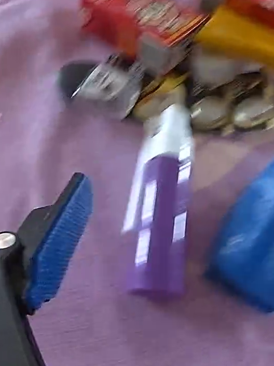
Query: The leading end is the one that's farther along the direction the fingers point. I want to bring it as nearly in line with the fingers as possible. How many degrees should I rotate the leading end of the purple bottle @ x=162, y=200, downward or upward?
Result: turn it down by 31°
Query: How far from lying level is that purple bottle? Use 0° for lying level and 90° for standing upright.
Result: 0°
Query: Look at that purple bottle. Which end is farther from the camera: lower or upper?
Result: upper
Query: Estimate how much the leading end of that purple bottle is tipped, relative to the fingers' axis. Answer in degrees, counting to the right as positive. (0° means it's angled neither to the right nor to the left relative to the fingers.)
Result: 2
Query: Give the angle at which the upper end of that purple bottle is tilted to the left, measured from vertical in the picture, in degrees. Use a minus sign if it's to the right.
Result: -4
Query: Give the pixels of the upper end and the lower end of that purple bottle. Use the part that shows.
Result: x=170, y=102 and x=155, y=298
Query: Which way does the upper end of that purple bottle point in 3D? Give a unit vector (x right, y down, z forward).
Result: (0.12, -0.88, 0.46)
